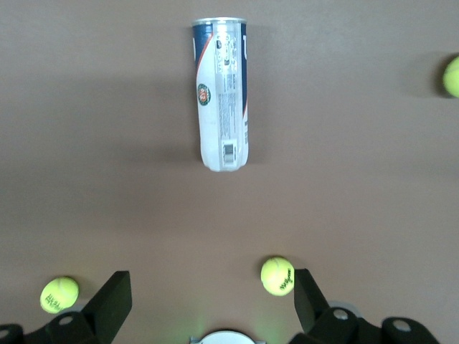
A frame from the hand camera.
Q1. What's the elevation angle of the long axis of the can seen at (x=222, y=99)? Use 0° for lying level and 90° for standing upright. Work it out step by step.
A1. Ends: upper (x=216, y=17); lower (x=227, y=171)
Axis, lower to upper (right, down, forward): [-0.07, -0.93, -0.36]
Up: [-0.05, 0.39, -0.92]
Result: 2°.

